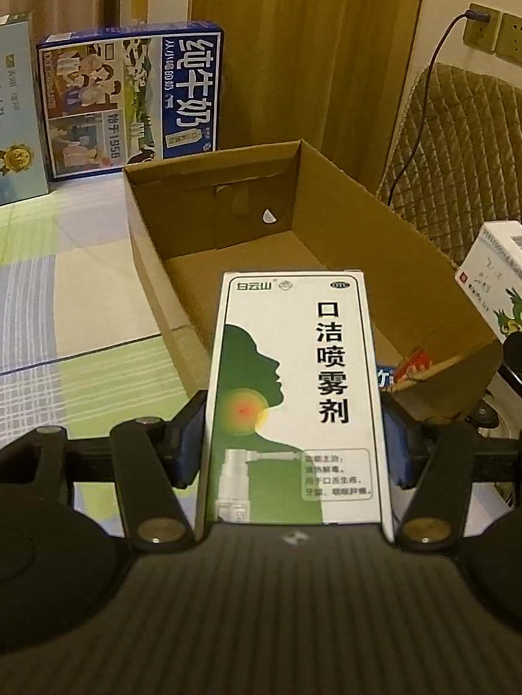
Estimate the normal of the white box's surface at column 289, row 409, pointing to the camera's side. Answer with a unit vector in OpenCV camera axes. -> [-0.08, -0.58, -0.81]
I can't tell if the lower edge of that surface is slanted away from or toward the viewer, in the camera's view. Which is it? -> Toward
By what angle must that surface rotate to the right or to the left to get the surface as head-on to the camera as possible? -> Turn it right by 2 degrees
